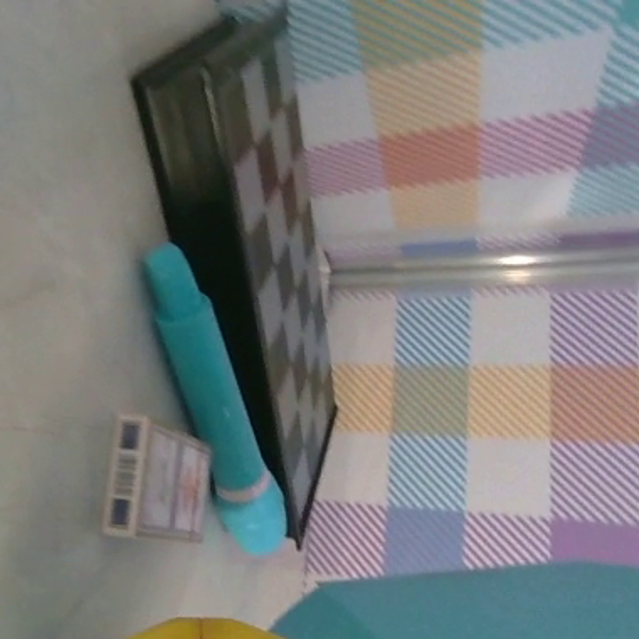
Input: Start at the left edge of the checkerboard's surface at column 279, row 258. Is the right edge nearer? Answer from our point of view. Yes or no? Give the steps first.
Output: Normal (right, down, forward): (0.98, -0.01, -0.21)
Result: No
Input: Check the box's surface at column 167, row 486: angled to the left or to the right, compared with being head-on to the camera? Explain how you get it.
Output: Normal (right, down, forward): (0.98, -0.03, -0.21)
Result: Right
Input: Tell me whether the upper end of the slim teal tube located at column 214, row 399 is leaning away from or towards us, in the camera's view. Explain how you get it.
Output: Ends: upper column 158, row 247; lower column 270, row 551
Axis, lower to upper (right, down, forward): (-0.20, -0.84, -0.51)
Result: Towards
